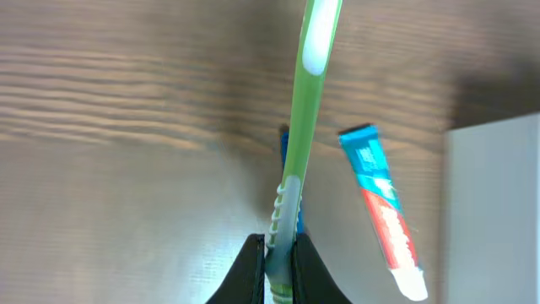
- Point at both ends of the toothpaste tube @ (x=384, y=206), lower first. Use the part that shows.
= (x=417, y=301) and (x=355, y=126)
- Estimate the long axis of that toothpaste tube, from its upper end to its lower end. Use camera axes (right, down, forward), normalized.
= x=0.30, y=0.95, z=-0.12
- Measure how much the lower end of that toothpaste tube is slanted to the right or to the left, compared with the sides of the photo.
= 19 degrees right
